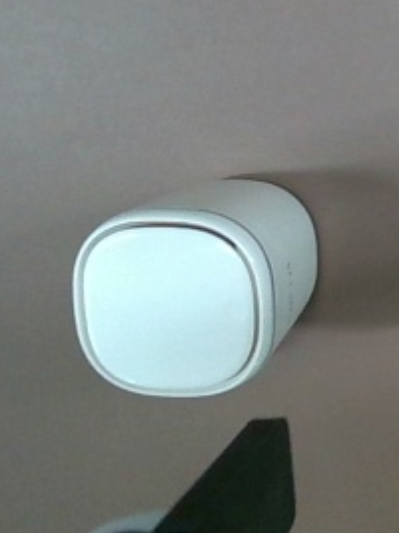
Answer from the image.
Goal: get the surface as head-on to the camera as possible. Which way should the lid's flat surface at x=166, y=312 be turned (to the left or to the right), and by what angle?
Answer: turn it to the right by 28°
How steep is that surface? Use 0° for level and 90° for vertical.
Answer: 0°
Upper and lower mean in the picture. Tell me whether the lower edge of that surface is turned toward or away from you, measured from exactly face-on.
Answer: away from me
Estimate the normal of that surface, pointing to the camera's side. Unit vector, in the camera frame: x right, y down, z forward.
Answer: (-0.41, 0.31, -0.86)
